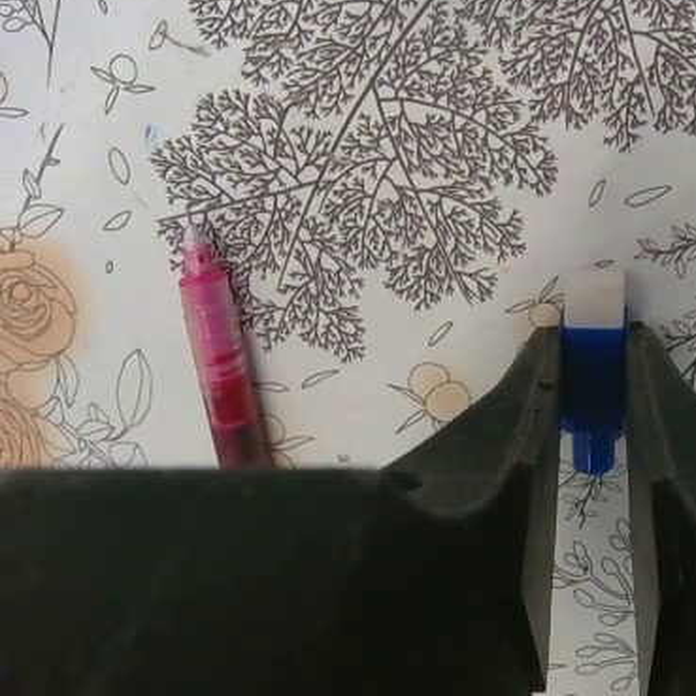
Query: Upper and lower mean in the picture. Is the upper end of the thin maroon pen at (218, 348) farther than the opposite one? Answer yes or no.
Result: No.
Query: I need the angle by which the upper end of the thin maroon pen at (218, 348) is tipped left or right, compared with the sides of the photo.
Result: Left by 13 degrees.
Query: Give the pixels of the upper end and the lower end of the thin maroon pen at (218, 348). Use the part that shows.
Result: (191, 224) and (247, 472)
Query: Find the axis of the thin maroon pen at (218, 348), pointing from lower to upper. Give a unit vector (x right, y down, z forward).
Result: x=-0.18, y=-0.93, z=-0.33
